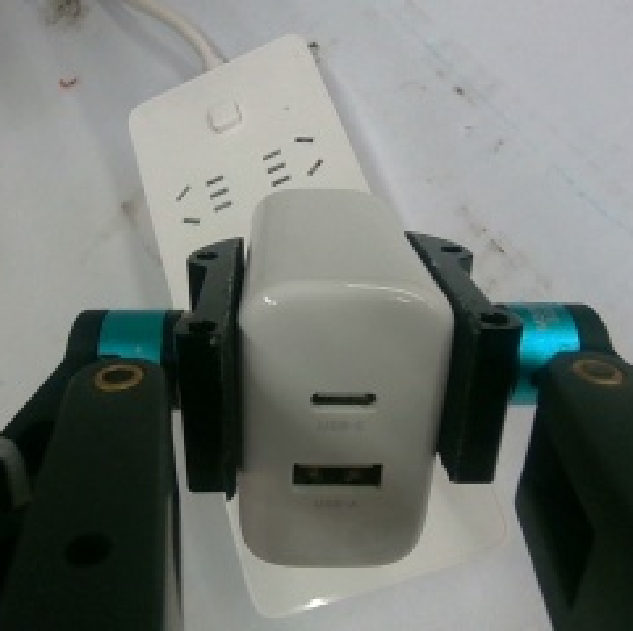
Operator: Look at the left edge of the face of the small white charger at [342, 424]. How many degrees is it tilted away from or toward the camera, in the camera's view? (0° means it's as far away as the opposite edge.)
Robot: toward by 5 deg
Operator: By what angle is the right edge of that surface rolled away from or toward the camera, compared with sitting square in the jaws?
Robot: toward by 1 deg
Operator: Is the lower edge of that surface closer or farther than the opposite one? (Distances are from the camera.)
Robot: farther
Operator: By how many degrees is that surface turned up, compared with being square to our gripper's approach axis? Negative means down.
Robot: -3
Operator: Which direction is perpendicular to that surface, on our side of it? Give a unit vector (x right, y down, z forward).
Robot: [0.04, 0.35, -0.93]
